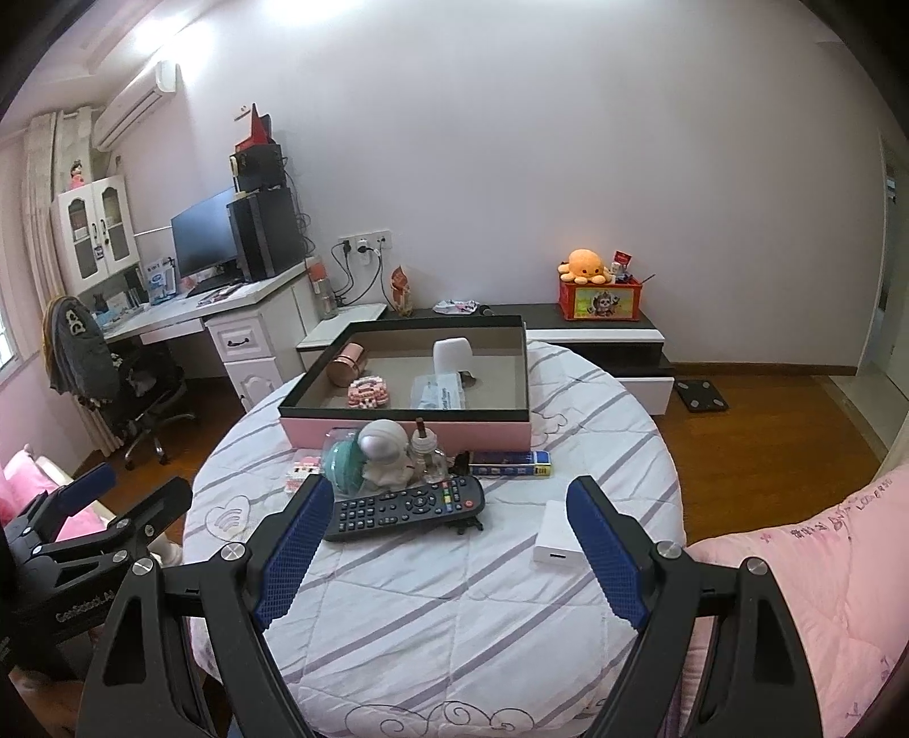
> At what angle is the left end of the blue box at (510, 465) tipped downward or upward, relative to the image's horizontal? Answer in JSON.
{"direction": "down", "degrees": 1}
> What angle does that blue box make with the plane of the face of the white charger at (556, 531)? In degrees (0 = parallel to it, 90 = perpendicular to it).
3 degrees.
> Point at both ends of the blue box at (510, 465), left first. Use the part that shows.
(468, 465) and (551, 463)
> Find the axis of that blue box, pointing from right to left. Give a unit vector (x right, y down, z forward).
(-0.98, 0.05, 0.17)
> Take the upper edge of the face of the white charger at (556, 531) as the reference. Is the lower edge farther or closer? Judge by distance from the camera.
Closer.
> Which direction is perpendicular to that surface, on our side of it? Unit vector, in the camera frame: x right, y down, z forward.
(-0.07, -0.88, -0.47)
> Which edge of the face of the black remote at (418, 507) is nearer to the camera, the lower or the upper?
Lower.
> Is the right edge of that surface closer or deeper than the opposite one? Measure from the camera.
Closer.
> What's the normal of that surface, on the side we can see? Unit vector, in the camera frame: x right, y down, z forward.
(-0.17, -0.86, -0.47)
